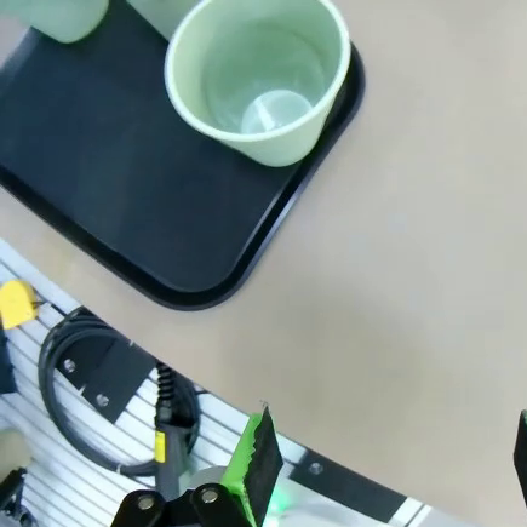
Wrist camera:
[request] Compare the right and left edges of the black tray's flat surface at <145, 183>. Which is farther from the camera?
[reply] Left
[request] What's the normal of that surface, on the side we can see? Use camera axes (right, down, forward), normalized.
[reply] (-0.12, 0.08, -0.99)
